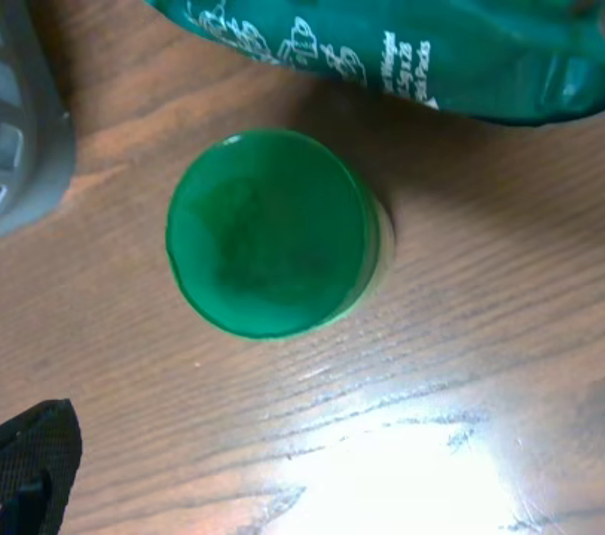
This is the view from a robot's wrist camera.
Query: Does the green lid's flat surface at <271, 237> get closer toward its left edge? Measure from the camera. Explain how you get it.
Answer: Normal (right, down, forward): (-0.28, 0.01, -0.96)
Result: no
